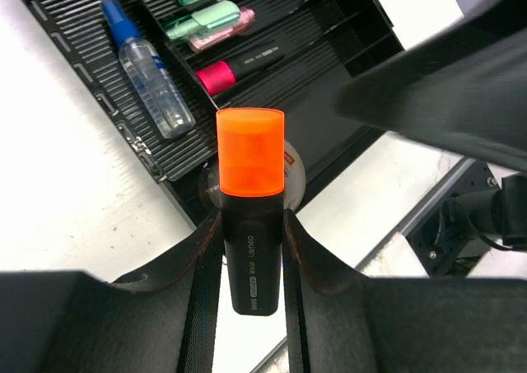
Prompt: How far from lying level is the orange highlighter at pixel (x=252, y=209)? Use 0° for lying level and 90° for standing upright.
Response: 27 degrees.

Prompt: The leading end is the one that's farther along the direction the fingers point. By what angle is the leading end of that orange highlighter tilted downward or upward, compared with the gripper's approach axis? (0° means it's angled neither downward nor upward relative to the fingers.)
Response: Up by 65 degrees.

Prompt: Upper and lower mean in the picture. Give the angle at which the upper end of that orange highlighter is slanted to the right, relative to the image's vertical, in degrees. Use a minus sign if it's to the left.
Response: -2

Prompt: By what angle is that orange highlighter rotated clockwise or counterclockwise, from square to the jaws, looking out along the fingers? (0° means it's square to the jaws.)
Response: CCW by 2 degrees.

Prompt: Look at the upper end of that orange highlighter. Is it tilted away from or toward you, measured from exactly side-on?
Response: Toward.

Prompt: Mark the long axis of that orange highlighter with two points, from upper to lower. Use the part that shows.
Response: (x=248, y=108) and (x=256, y=315)

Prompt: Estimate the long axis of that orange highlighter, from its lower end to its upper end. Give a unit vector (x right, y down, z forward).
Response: (-0.02, -0.91, -0.41)

